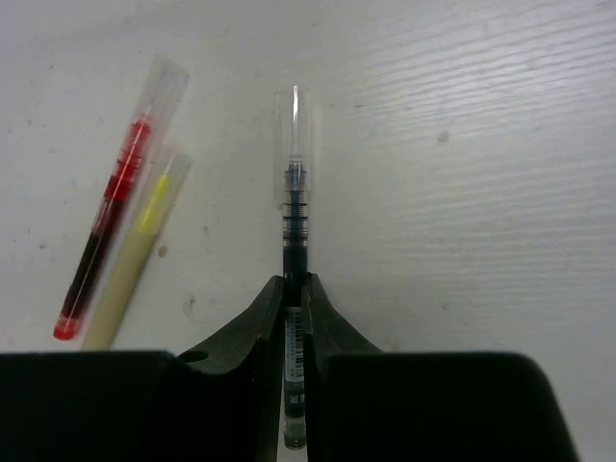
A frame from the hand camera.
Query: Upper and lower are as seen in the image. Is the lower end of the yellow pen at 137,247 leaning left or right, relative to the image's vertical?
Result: Left
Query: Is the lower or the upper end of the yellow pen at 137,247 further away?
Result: Lower
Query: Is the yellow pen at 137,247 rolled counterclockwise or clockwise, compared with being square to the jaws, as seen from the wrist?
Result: Clockwise
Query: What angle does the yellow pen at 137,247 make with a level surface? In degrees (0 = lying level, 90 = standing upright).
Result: 2°
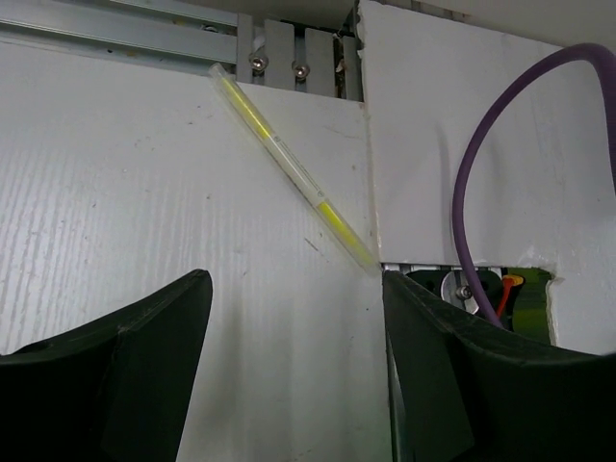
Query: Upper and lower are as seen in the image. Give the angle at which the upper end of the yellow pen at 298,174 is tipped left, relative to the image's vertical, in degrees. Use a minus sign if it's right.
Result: 39
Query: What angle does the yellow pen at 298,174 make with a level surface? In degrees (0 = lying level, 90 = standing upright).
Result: 0°
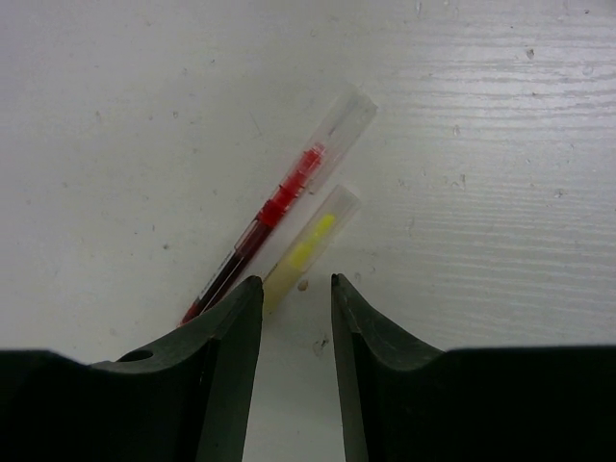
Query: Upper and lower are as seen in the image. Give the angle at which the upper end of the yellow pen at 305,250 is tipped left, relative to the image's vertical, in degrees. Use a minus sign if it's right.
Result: -38
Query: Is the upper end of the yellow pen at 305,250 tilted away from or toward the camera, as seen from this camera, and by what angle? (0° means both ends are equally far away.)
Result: Toward by 15°
